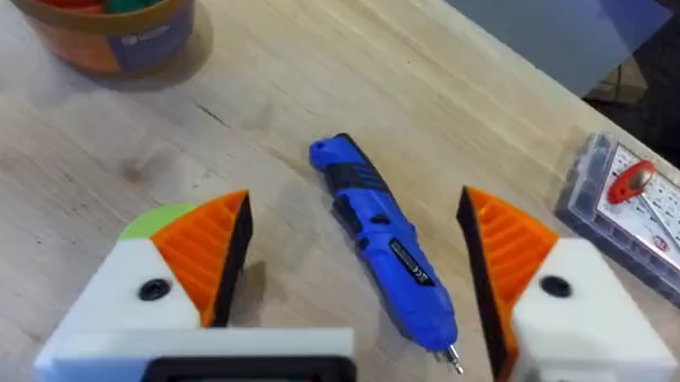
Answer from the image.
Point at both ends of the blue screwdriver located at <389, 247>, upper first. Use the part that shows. <326, 135> and <460, 373>
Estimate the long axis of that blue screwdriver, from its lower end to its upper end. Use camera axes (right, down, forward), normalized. [-0.46, -0.85, 0.26]
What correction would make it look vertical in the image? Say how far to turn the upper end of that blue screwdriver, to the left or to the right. Turn it to the right by 29°
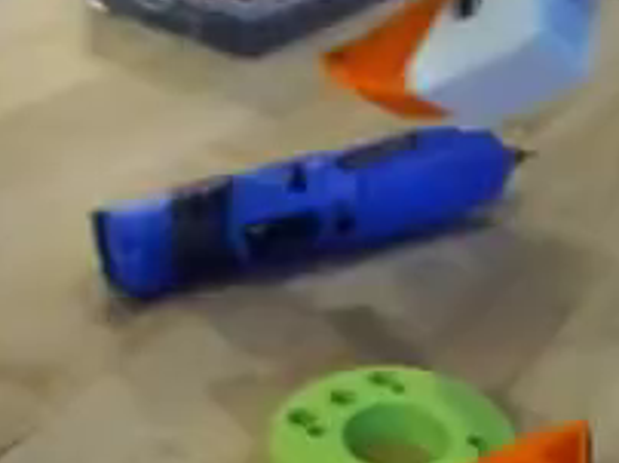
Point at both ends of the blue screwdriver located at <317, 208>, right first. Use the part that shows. <520, 158> and <99, 261>
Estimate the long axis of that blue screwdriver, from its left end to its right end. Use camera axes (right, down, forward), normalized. [0.90, -0.25, 0.36]
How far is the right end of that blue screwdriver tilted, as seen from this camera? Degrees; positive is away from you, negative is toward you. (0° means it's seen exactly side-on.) 23
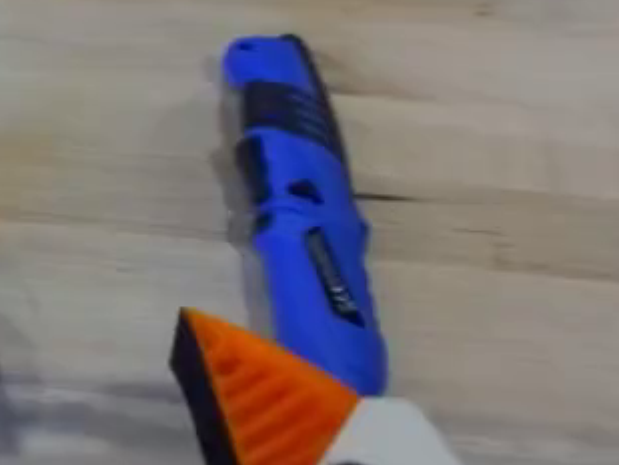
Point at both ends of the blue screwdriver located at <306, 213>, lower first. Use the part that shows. <344, 398> and <268, 29>
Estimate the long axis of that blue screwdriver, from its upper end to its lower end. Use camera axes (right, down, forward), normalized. [0.19, 0.96, -0.23]
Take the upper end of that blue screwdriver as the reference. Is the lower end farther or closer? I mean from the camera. Closer
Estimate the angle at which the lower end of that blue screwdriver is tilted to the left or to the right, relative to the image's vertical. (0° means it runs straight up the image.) To the right by 12°
